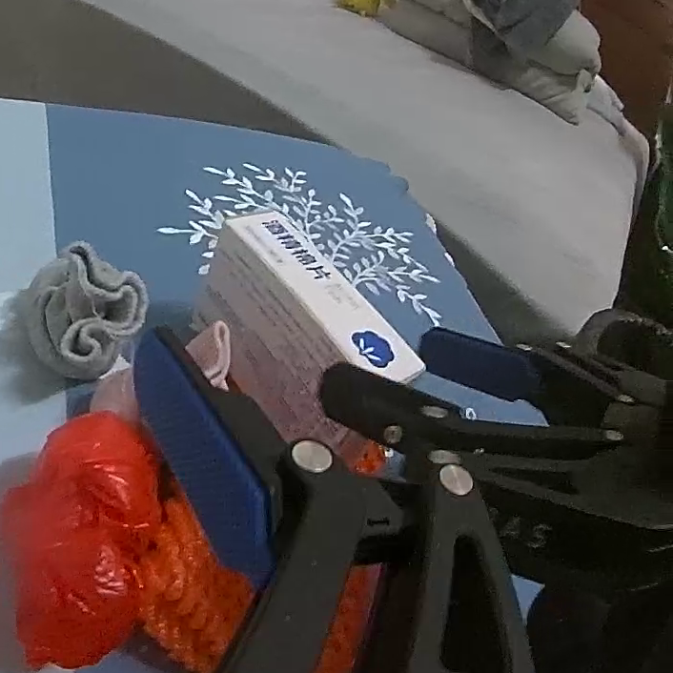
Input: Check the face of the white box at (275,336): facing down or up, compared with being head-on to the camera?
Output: Down.
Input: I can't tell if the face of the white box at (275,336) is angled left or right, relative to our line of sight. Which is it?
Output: Left.
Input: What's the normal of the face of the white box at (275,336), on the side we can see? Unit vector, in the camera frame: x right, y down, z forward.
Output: [-0.63, 0.15, -0.76]
